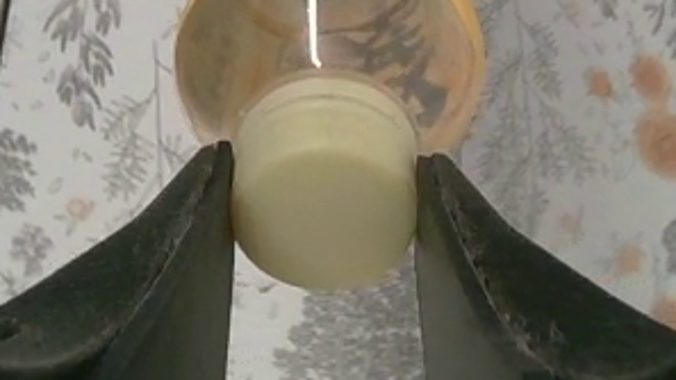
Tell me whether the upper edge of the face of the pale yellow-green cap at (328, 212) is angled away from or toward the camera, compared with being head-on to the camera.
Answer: Toward
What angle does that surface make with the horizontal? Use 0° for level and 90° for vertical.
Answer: 46 degrees
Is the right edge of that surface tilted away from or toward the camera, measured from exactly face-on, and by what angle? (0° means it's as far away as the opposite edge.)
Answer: Away by 2 degrees
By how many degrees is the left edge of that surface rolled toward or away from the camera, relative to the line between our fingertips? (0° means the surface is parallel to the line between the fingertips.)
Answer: Toward by 2 degrees
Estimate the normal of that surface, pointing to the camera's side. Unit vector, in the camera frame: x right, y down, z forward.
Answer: (0.03, 0.51, -0.86)
